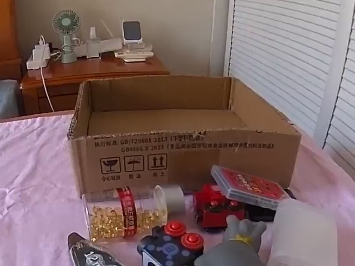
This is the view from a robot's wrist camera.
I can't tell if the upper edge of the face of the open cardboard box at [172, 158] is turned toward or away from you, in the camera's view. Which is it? toward
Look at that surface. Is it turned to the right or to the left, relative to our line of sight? right
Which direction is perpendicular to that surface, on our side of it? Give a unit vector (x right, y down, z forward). [0.19, 0.41, -0.89]
